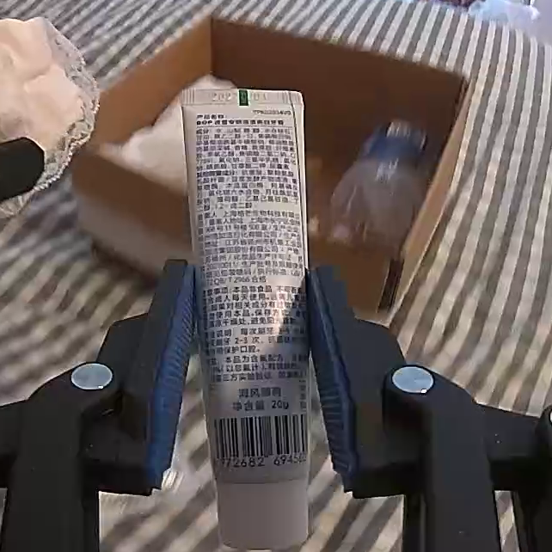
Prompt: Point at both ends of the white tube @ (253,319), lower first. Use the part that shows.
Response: (266,549) and (241,86)

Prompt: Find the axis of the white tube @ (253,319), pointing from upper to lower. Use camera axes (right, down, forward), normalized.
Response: x=0.06, y=1.00, z=-0.05

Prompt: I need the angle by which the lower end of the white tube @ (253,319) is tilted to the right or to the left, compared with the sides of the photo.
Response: 3 degrees right

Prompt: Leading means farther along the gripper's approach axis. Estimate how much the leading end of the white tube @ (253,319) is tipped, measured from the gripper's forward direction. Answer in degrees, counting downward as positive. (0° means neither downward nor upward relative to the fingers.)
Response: -58

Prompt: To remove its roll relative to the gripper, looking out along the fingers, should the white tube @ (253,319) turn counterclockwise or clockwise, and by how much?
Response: turn it 4 degrees CW

